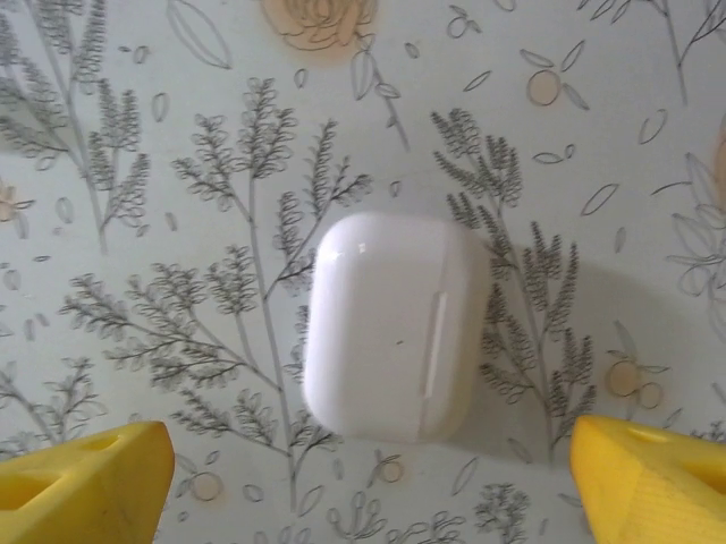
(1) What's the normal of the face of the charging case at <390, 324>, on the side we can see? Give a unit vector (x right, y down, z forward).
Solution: [0.02, 0.16, -0.99]
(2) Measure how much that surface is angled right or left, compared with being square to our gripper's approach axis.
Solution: 1° right.
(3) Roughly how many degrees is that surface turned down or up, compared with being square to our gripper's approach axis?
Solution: 16° up.
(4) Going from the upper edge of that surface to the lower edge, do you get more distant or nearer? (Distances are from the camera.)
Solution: More distant.
